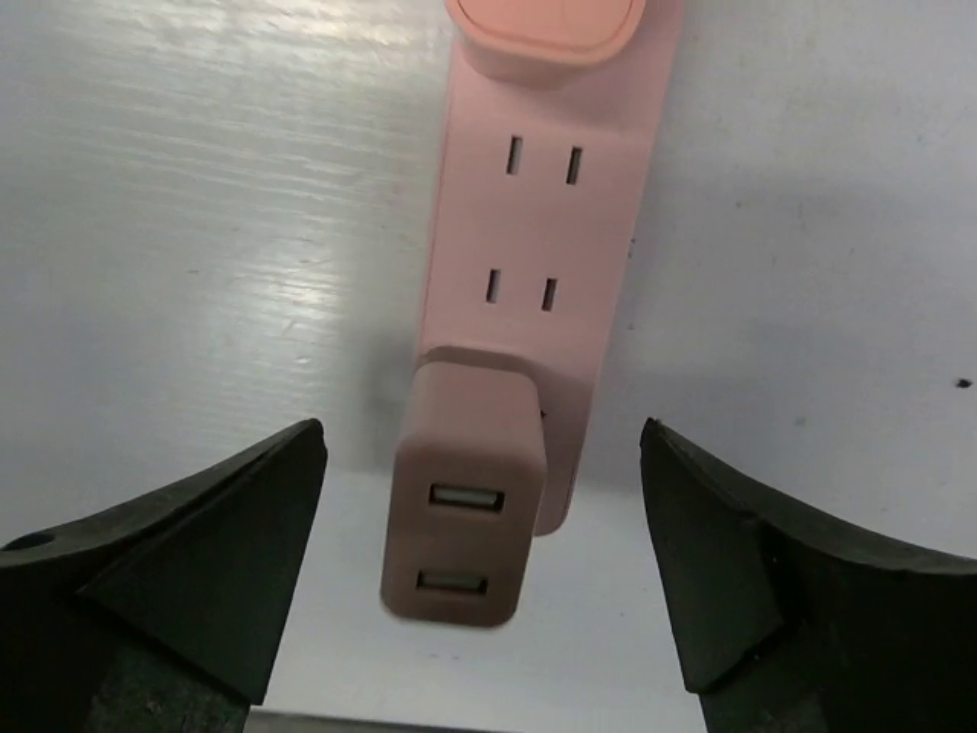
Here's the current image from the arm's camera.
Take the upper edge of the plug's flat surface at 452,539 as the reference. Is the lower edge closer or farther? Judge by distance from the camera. farther
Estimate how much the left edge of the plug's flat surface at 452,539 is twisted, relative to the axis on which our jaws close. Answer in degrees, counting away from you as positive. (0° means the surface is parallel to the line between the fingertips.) -2
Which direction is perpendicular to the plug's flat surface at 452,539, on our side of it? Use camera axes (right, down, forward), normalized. [0.01, 0.33, -0.94]
